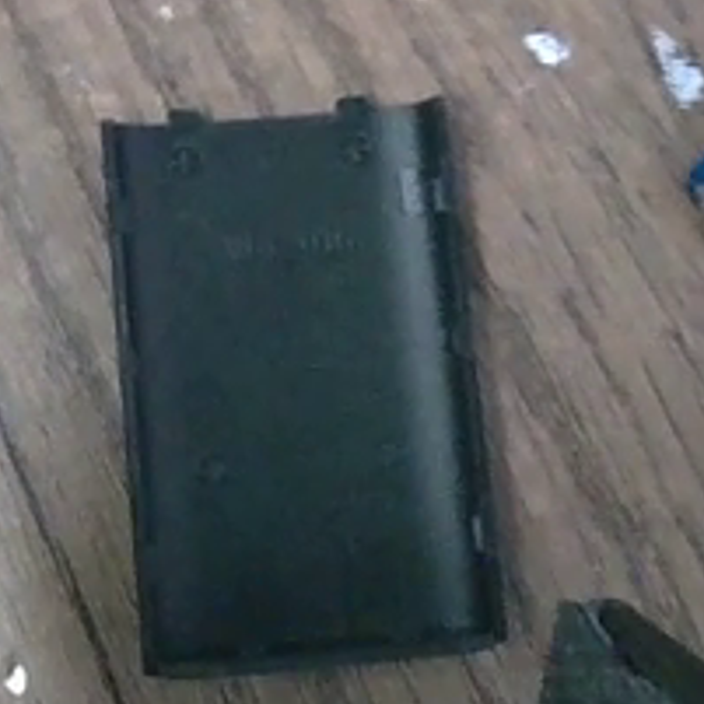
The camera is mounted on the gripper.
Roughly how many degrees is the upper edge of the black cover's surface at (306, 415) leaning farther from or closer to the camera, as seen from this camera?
farther by 2 degrees
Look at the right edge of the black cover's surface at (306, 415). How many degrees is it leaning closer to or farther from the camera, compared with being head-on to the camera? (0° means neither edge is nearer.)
farther by 8 degrees
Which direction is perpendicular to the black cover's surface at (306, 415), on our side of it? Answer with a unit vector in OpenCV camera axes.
x=0.17, y=-0.07, z=-0.98
